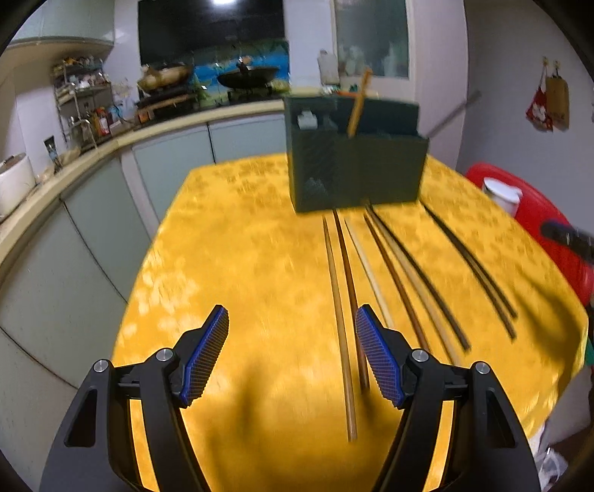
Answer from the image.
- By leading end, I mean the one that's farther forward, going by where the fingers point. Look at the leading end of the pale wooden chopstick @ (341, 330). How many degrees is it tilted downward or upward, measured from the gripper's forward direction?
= 26° upward
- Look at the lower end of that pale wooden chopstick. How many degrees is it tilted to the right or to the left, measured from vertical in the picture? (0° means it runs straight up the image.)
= 7° to the right
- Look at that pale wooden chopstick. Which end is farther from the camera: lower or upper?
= the upper end
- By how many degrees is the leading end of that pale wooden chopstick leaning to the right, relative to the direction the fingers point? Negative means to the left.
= 1
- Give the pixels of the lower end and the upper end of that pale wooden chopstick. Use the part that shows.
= (352, 441) and (323, 217)
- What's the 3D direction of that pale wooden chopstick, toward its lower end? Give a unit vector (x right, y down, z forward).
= (0.01, 0.64, -0.77)
